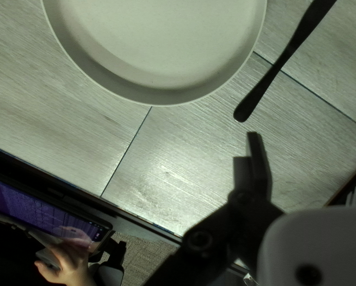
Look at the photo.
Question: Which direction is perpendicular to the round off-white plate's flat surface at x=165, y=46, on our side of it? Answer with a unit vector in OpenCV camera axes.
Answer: (-0.13, 0.39, -0.91)

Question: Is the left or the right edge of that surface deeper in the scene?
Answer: the left edge

